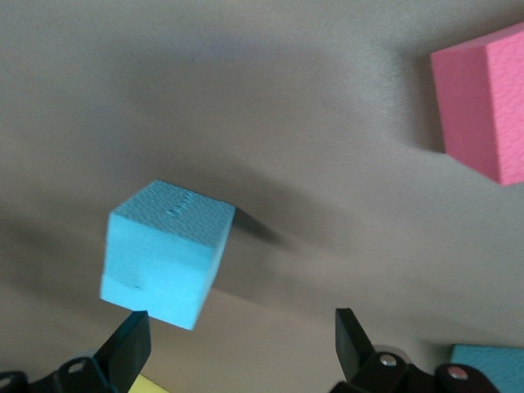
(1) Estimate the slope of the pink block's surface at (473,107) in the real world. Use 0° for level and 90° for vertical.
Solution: 89°.
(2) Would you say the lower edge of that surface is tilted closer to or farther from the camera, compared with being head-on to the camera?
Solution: Farther from the camera.
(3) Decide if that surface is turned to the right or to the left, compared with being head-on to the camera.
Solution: To the left.
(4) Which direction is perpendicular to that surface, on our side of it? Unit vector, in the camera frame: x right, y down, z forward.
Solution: [-0.94, 0.28, 0.21]
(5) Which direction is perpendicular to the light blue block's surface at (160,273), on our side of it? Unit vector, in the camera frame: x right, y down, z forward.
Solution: [-0.13, 0.34, -0.93]
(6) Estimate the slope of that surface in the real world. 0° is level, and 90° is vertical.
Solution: 1°.
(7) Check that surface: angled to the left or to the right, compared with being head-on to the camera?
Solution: To the left.
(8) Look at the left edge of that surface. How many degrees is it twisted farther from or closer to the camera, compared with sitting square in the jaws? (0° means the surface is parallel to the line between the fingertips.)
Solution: Farther from the camera by 8°.
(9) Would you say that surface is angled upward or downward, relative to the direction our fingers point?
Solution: Downward.
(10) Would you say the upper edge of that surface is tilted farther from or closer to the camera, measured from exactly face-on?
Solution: Closer to the camera.
